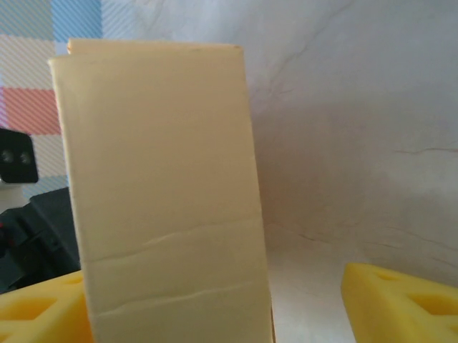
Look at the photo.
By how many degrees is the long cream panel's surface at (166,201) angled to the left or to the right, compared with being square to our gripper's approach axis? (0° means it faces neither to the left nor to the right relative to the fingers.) to the right by 12°
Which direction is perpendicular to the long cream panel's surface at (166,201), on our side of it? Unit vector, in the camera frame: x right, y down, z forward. x=0.20, y=0.07, z=-0.98
